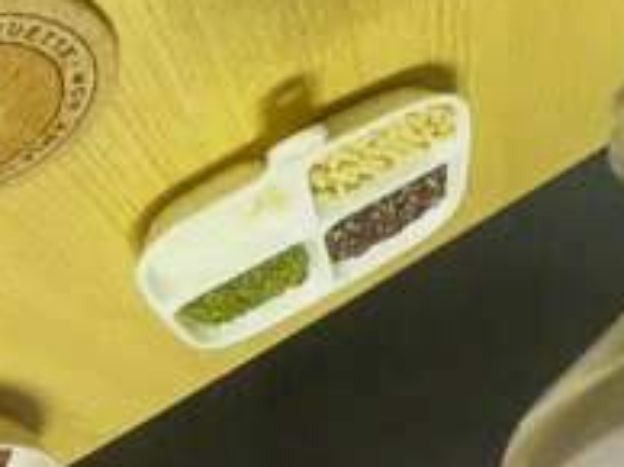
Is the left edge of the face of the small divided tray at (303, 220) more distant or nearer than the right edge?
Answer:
nearer
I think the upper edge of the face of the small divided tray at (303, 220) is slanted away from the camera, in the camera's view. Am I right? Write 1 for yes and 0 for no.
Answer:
0
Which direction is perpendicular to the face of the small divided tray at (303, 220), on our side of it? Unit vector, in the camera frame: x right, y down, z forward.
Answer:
(0.56, 0.68, -0.47)
